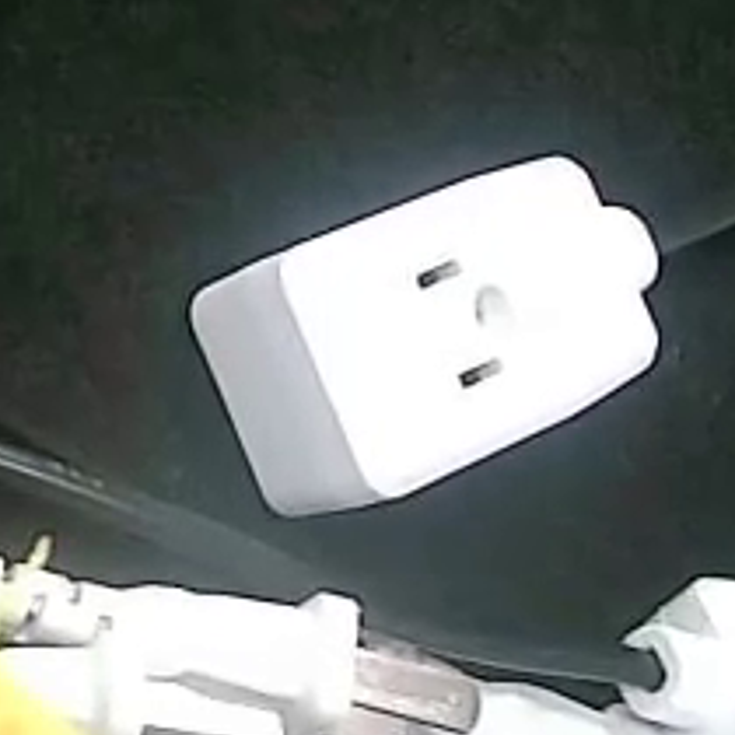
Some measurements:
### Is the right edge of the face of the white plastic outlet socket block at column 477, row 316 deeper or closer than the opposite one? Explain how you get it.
Normal (right, down, forward): (0.63, -0.21, -0.75)
Result: Deeper.

